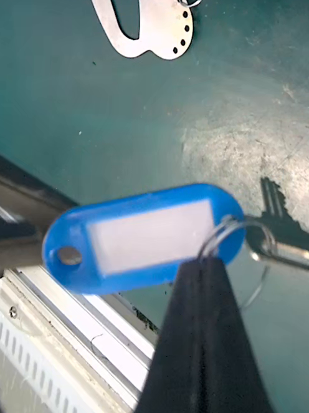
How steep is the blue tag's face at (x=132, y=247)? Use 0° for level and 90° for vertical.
32°
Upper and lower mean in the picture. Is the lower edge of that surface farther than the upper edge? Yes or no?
Yes
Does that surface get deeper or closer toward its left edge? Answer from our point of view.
Deeper
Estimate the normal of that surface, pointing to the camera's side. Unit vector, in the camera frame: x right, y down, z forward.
(-0.12, 0.48, -0.87)
